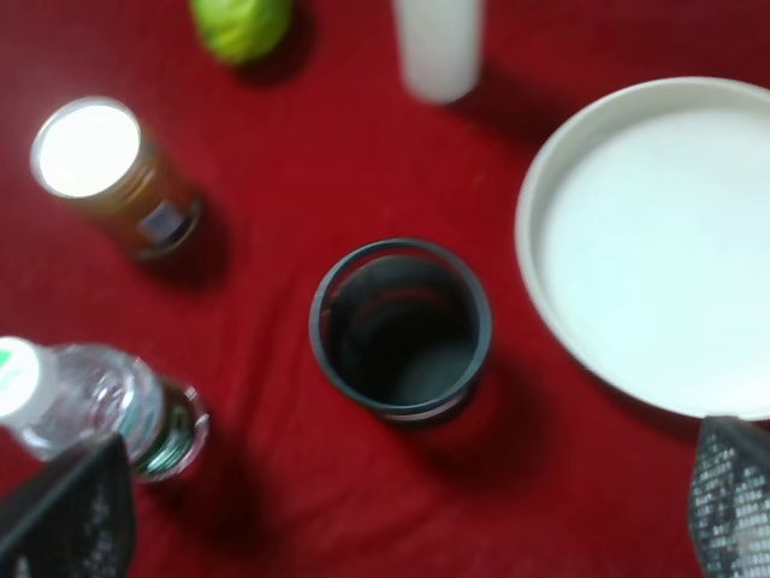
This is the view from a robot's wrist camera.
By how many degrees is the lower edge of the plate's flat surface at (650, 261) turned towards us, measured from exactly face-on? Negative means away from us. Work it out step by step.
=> Normal (right, down, forward): [-0.07, -0.31, -0.95]
Result: 21
